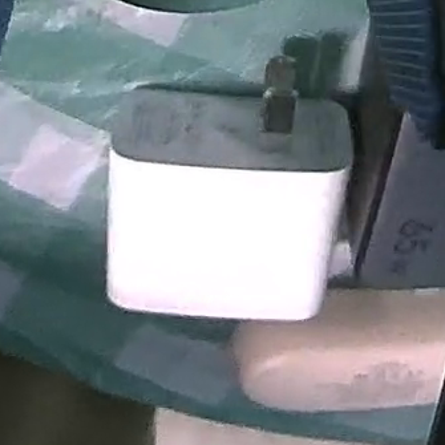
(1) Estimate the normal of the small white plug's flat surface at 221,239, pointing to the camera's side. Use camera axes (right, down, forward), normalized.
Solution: x=-0.07, y=0.69, z=-0.72
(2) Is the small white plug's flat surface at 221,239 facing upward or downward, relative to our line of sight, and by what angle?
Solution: 45 degrees downward.
